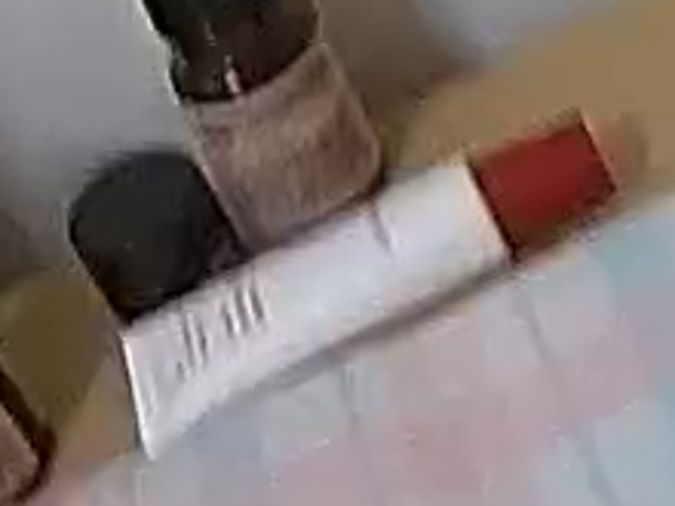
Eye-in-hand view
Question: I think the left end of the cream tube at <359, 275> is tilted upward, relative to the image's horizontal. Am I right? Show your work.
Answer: Ends: left <117, 393>; right <606, 157>
Result: no

